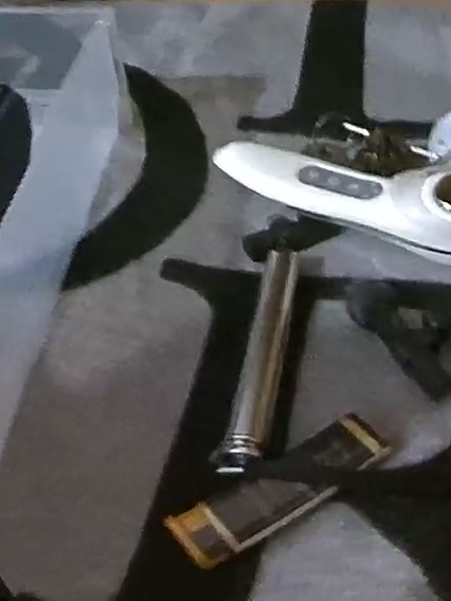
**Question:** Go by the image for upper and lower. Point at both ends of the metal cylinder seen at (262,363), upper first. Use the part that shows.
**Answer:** (284,249) and (238,475)

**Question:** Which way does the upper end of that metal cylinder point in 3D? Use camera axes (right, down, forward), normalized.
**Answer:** [0.20, -0.79, 0.58]

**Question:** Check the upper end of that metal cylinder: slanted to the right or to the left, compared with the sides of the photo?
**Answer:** Right.

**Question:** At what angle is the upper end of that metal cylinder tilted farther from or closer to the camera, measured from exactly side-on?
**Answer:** Farther by 31 degrees.

